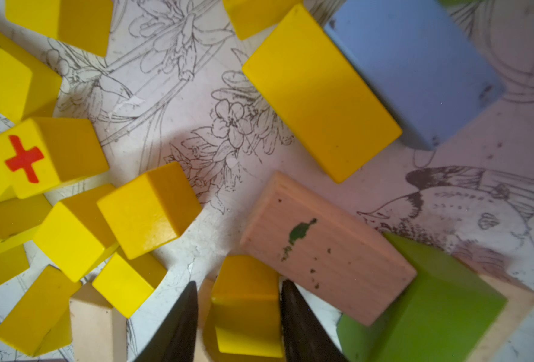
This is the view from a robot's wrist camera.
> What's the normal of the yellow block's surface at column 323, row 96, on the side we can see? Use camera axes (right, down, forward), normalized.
x=-0.03, y=0.23, z=-0.97
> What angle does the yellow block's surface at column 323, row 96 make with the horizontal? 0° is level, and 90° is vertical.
1°
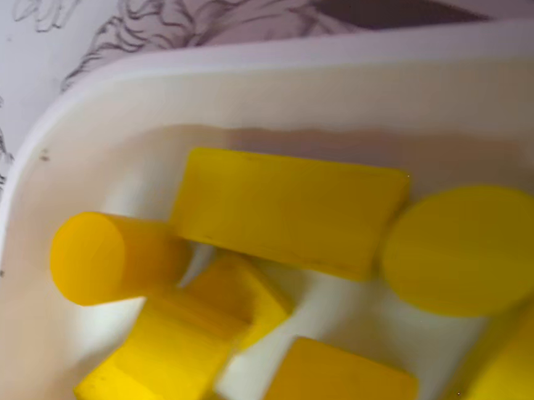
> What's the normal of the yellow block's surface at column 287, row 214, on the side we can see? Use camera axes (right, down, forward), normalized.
x=-0.16, y=-0.11, z=-0.98
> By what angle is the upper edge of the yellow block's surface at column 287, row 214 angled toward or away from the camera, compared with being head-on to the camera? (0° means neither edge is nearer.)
away by 5°
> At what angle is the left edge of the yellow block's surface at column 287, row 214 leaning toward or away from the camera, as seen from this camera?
away by 7°
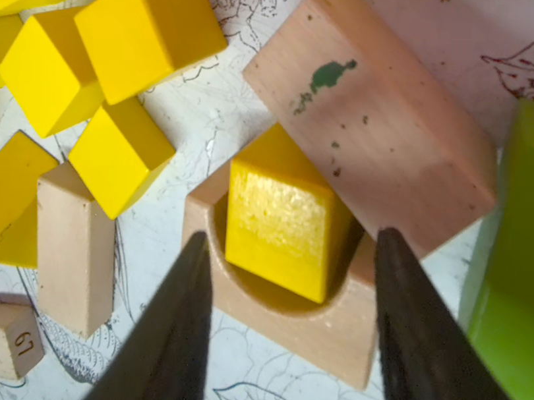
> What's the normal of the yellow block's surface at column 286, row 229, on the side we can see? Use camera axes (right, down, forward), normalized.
x=-0.46, y=0.43, z=-0.78
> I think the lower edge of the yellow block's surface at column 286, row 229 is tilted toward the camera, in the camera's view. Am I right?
no
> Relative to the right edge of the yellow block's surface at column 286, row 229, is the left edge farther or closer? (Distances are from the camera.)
farther
